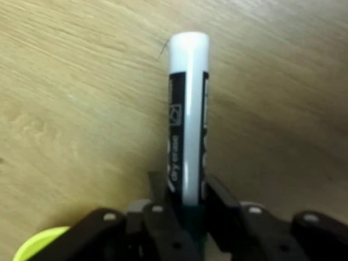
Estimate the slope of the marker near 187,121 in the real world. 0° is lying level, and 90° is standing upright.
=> 17°
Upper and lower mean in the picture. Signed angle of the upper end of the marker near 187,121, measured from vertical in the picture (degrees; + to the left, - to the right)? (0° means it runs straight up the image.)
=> -1
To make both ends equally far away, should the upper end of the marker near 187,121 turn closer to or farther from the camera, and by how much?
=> 0°
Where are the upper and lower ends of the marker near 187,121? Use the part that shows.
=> 189,32 and 186,205
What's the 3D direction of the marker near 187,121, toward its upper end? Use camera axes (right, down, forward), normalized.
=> [0.01, -1.00, -0.02]
